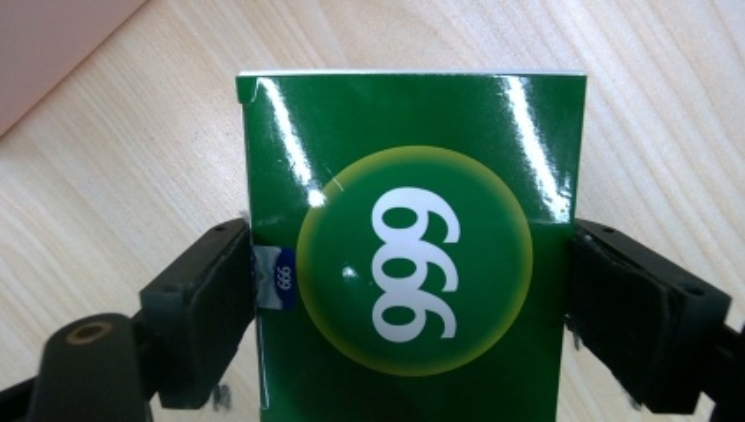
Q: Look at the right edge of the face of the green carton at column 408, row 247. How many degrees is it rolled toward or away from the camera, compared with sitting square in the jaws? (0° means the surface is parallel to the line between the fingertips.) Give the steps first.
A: Normal (right, down, forward): (0.01, 0.15, -0.99)
Line between the fingertips: (1.00, 0.01, 0.01)
Result: 0 degrees.
